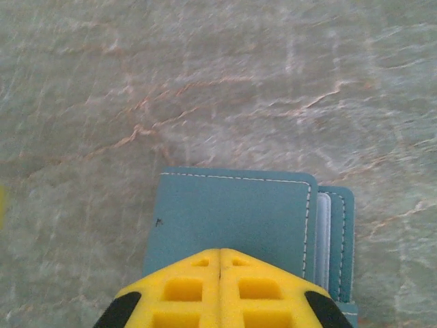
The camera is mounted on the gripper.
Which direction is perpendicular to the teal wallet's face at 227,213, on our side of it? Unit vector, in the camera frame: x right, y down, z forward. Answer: [-0.36, -0.22, -0.91]
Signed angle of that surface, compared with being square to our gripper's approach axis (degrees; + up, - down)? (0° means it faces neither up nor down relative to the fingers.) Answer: 40
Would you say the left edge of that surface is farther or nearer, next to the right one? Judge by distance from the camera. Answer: farther
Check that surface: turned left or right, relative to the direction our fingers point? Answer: left
